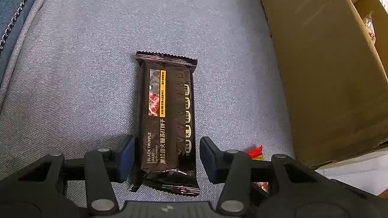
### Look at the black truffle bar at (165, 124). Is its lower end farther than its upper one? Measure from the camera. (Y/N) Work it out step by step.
Ends: lower (164, 197); upper (166, 50)
Axis, upper to lower (right, down, forward): [0.03, 0.94, -0.35]
Result: N

